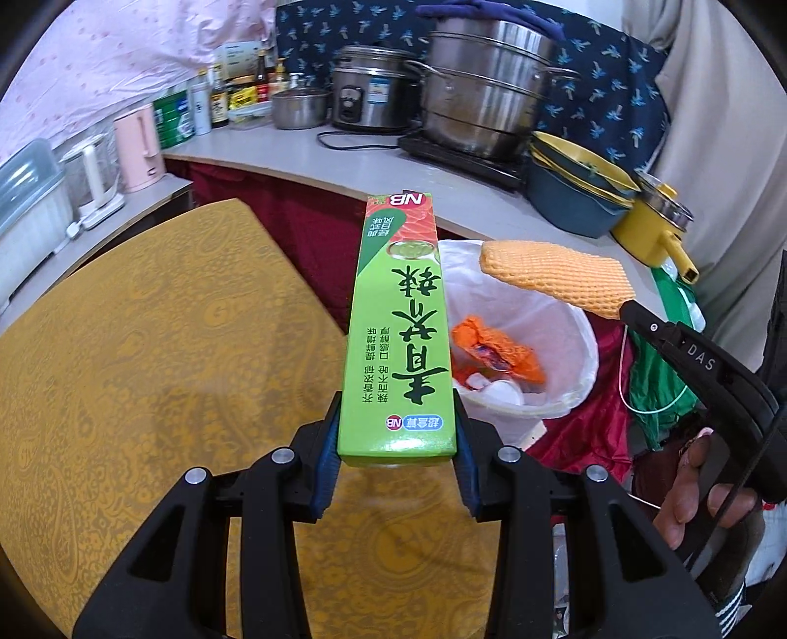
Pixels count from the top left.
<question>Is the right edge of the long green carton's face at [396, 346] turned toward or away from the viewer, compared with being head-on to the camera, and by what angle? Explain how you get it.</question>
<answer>Normal (right, down, forward): [-0.04, -0.59, -0.81]
Result: 2° toward the viewer.</answer>
